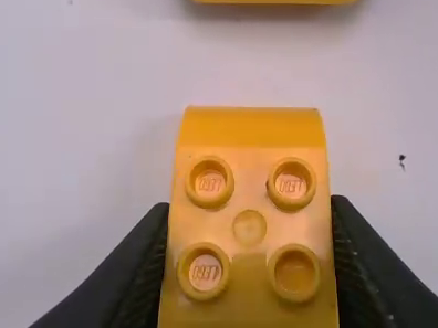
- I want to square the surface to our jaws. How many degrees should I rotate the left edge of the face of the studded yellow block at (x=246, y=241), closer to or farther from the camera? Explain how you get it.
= Normal (right, down, forward): [-0.08, -0.23, -0.97]
Line between the fingertips: [1.00, 0.00, -0.07]
Result: turn it 1 degree closer to the camera
